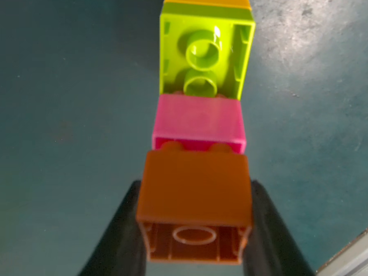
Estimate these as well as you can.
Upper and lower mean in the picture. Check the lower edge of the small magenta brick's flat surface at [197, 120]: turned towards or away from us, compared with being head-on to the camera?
towards us
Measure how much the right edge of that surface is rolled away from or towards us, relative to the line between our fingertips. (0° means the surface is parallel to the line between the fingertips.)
away from us by 3°
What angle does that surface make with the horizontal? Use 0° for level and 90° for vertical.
79°
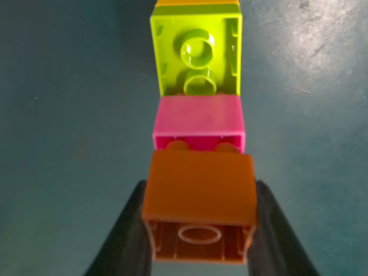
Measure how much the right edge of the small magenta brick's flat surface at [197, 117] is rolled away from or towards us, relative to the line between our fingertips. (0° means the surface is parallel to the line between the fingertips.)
towards us by 1°
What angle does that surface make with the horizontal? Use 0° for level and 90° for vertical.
81°
